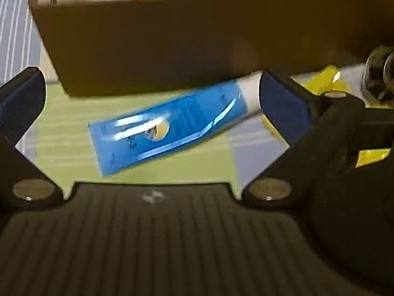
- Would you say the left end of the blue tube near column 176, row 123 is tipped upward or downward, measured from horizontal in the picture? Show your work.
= Ends: left column 93, row 152; right column 259, row 89
Result: Downward
